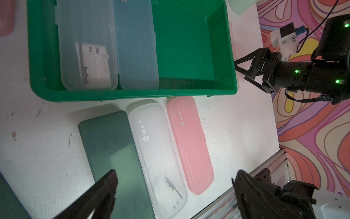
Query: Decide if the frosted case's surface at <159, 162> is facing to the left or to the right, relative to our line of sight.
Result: To the right
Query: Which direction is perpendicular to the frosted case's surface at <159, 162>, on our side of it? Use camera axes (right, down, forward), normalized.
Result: [0.53, -0.09, -0.84]
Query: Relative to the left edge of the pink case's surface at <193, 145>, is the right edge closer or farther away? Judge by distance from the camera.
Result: Farther away
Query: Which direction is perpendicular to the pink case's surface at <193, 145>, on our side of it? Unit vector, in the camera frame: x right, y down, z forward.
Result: [0.49, -0.09, -0.87]
